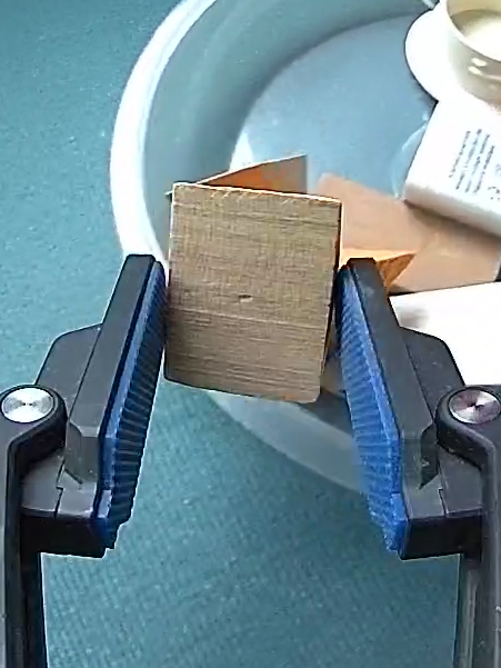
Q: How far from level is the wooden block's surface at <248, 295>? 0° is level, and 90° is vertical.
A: 46°
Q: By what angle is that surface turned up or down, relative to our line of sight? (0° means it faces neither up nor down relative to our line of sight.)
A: down by 18°
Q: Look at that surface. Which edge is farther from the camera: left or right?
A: left
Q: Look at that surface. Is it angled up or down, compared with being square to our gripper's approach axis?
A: up
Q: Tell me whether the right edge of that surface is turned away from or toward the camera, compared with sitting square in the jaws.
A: toward
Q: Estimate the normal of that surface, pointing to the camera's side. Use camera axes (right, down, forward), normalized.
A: x=-0.22, y=0.35, z=-0.91
